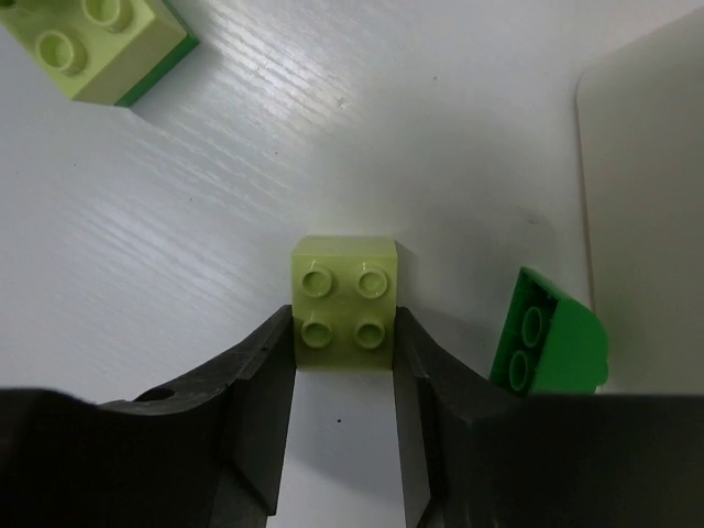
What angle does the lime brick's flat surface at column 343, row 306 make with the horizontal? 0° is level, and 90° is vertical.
1°
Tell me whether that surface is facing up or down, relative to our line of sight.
down
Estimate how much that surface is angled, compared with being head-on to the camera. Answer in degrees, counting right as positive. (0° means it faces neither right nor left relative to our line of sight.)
-3
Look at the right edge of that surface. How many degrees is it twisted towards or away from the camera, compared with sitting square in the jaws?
0°
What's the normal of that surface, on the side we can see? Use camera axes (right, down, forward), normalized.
x=-0.04, y=0.28, z=-0.96
